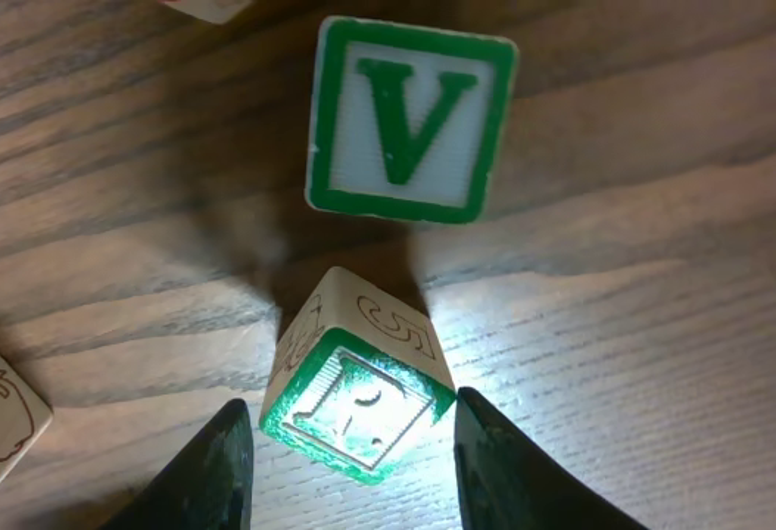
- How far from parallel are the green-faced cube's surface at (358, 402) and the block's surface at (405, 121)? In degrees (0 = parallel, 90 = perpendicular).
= 10°
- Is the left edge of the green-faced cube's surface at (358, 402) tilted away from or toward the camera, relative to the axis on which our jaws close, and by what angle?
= toward by 1°
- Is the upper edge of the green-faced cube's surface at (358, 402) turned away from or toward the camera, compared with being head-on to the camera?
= toward
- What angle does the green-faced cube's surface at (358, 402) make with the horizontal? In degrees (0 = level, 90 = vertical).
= 10°
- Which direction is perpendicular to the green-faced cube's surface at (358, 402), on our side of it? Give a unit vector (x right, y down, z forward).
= x=0.10, y=0.19, z=-0.98
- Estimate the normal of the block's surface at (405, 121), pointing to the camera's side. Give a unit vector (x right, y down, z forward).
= x=0.08, y=0.36, z=-0.93
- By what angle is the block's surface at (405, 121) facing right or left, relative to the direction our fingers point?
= 0°
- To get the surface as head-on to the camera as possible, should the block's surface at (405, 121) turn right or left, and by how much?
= turn it left by 7°
